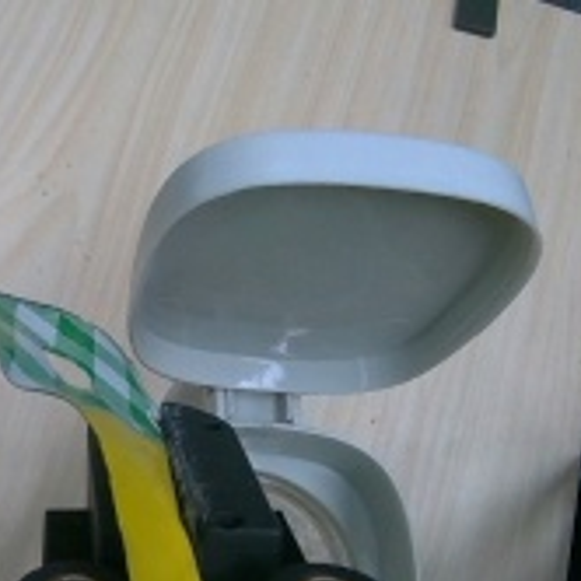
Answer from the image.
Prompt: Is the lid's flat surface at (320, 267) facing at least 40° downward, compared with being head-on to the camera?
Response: Yep.

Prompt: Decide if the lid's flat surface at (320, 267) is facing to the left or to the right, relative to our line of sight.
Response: To the right.

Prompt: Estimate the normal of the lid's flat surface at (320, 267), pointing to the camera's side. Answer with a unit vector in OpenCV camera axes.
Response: (0.09, 0.85, -0.52)

